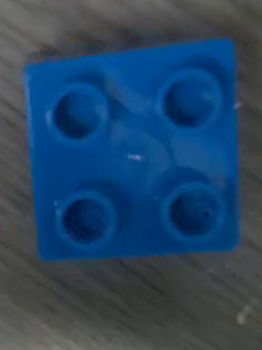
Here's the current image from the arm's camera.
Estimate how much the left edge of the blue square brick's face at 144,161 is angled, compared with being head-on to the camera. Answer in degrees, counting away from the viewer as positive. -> -8
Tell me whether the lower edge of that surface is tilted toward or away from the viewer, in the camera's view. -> Away from the viewer
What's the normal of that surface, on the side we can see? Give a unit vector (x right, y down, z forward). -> x=0.11, y=0.20, z=-0.97
